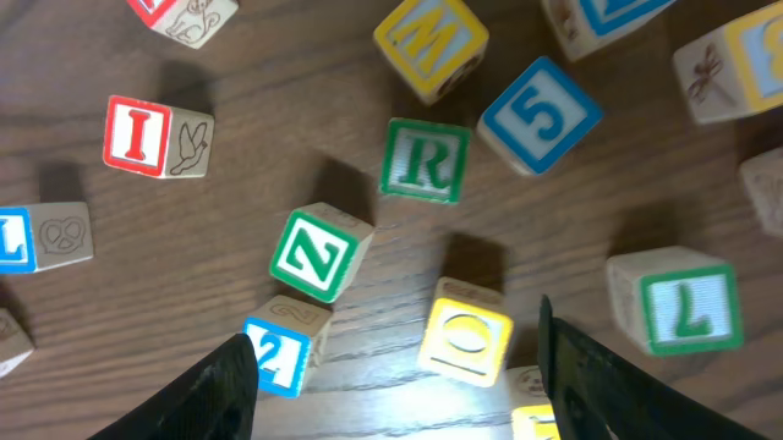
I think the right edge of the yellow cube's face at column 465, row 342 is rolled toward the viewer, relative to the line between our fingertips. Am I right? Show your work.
Normal (right, down, forward): x=-0.17, y=0.16, z=-0.97
Line between the fingertips: x=1.00, y=0.01, z=0.00
Result: Yep.
